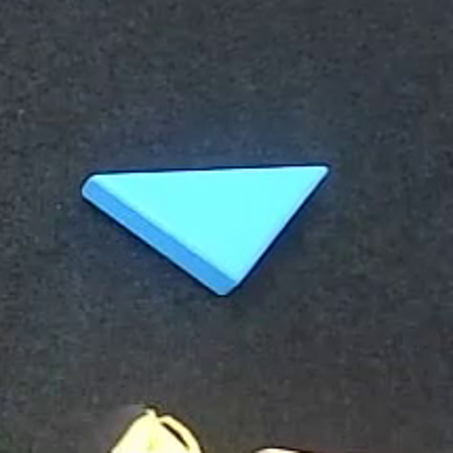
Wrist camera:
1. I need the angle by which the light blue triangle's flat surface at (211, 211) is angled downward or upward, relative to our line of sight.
30° upward
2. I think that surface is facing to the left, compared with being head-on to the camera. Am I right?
nope
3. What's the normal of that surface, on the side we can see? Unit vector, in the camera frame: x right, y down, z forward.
[0.35, -0.46, -0.82]
